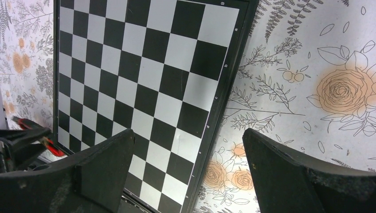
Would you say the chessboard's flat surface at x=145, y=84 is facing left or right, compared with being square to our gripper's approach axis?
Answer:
Left
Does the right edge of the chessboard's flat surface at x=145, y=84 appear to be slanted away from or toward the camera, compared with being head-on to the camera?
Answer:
Toward the camera
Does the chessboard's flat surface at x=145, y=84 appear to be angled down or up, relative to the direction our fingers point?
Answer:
Up
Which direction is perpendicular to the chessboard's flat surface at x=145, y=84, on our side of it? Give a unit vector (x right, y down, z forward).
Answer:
x=-0.46, y=0.18, z=-0.87
